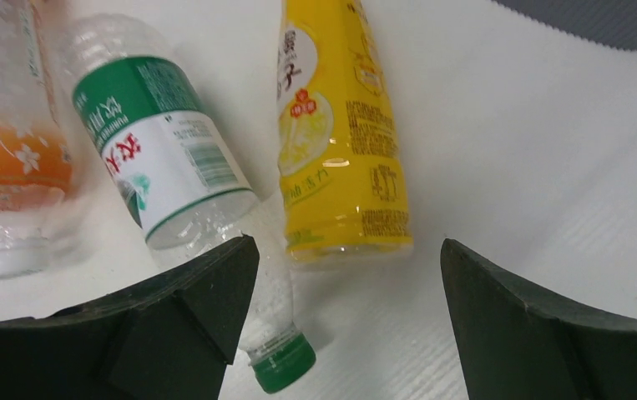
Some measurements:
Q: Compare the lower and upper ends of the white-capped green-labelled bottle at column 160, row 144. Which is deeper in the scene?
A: Upper
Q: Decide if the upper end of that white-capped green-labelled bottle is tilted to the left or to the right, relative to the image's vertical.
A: Left
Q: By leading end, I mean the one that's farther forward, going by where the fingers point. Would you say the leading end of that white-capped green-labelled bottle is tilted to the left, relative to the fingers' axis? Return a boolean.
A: True
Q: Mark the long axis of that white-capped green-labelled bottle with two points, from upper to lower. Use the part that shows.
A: column 94, row 15 and column 213, row 248
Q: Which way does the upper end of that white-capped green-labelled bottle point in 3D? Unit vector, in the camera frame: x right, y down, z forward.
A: (-0.48, -0.86, 0.18)
